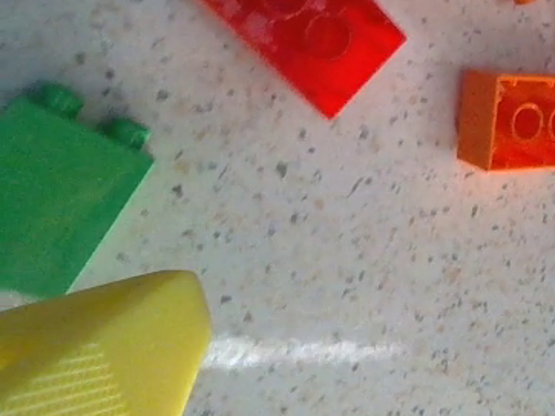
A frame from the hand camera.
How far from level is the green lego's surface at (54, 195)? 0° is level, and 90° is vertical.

1 degree.

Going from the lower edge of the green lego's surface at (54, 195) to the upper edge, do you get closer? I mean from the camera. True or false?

True.

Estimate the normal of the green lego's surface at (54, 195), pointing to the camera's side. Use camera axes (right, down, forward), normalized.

[0.27, 0.29, -0.92]

